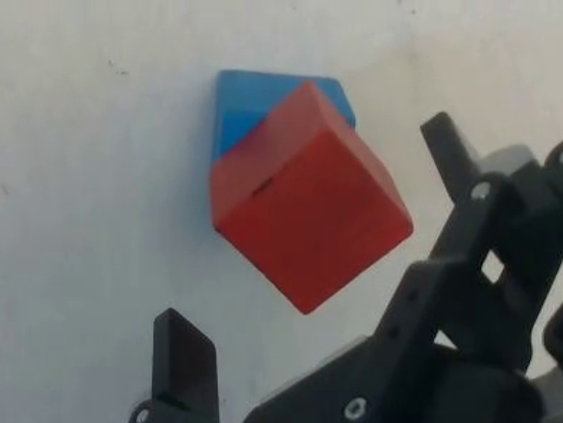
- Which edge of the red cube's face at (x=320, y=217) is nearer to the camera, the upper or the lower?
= Upper.
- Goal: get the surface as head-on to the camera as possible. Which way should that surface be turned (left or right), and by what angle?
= Turn it 4 degrees left.
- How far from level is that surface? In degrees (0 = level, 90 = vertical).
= 4 degrees.
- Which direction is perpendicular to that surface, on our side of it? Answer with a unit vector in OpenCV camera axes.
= x=0.03, y=0.46, z=-0.89
